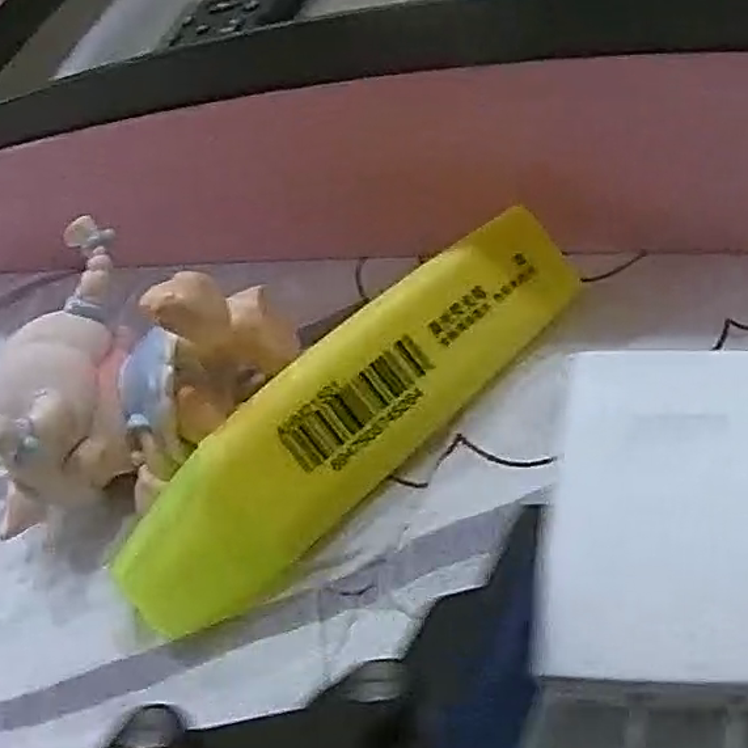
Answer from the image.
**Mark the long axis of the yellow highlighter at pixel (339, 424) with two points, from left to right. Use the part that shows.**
(139, 615) and (553, 242)

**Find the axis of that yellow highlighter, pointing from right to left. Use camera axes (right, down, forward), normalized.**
(-0.76, 0.64, -0.07)

